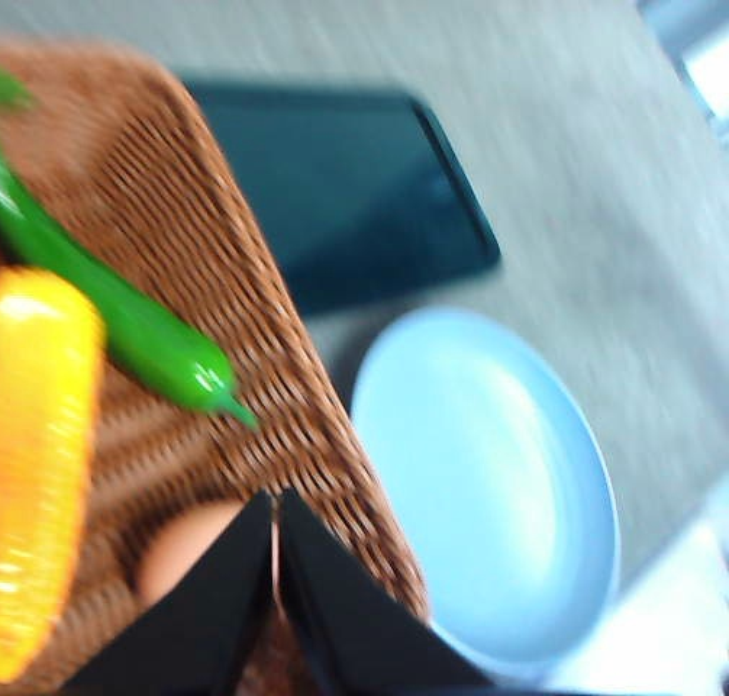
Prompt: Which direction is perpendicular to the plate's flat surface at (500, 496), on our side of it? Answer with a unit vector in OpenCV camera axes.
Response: (0.59, -0.37, -0.72)

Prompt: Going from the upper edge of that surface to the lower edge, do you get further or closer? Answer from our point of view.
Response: Closer

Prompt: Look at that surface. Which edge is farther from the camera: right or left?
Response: The right edge

